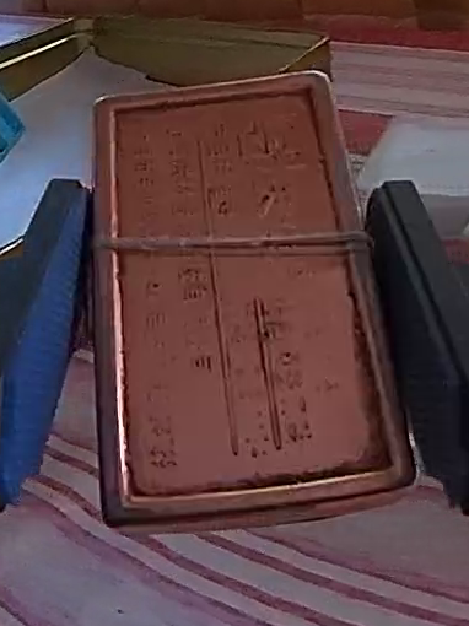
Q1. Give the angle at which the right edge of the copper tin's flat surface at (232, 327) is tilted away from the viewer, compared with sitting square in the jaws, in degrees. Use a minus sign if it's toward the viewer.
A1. -5

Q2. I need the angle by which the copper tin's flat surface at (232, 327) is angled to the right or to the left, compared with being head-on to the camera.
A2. Left by 4°

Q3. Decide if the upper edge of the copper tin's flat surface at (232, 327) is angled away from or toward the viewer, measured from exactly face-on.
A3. Away

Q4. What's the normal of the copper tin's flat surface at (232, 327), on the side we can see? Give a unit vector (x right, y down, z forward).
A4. [-0.07, -0.41, -0.91]

